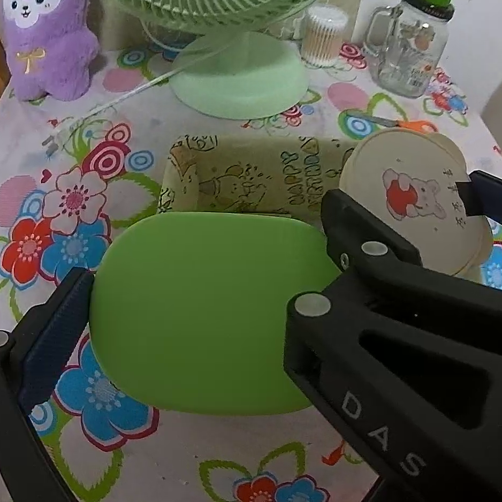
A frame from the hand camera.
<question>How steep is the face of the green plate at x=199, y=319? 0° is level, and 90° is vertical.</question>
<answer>9 degrees</answer>
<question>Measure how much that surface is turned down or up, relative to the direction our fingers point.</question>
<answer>42 degrees up</answer>
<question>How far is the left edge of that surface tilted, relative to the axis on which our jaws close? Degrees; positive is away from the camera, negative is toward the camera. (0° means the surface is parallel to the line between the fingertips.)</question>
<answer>0</answer>
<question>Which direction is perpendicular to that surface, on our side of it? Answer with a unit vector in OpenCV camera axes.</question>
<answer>[0.11, -0.25, -0.96]</answer>
